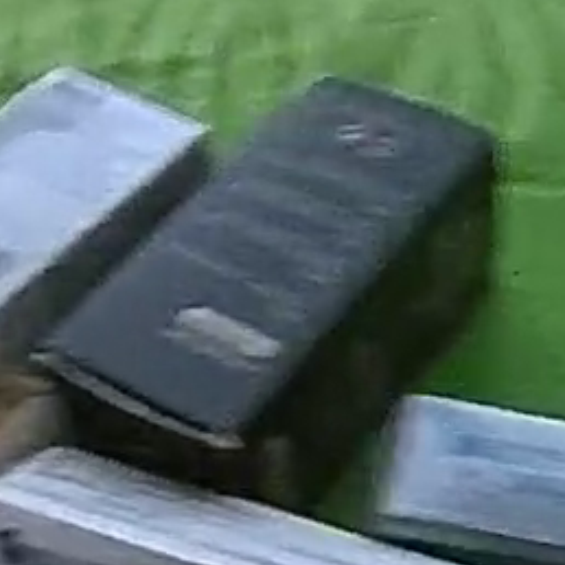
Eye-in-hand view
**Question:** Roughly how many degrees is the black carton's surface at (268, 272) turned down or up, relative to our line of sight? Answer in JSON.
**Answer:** {"direction": "up", "degrees": 44}

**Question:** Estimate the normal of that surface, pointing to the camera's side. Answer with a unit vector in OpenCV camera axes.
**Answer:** (-0.08, -0.69, -0.72)

